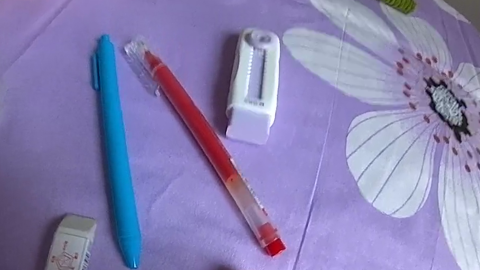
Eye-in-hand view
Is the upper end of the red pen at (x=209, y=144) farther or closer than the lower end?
farther
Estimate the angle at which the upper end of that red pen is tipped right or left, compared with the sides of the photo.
left by 35 deg
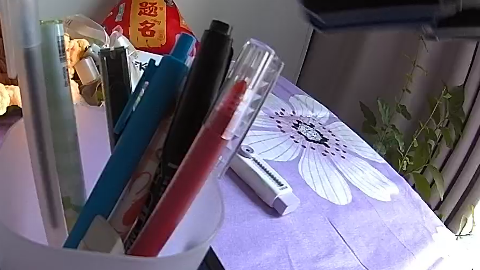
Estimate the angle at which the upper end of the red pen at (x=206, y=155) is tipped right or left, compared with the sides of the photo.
right by 32 deg
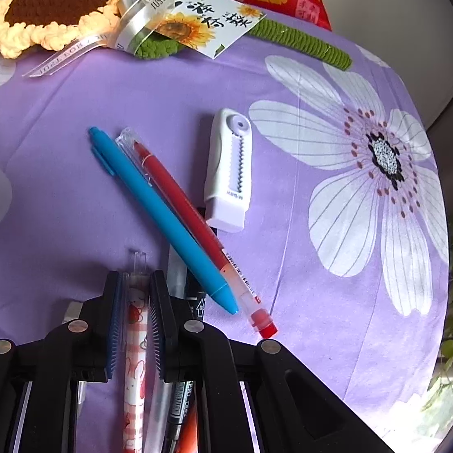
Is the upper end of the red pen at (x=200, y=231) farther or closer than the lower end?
farther
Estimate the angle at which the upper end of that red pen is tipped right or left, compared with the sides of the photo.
left by 36 deg
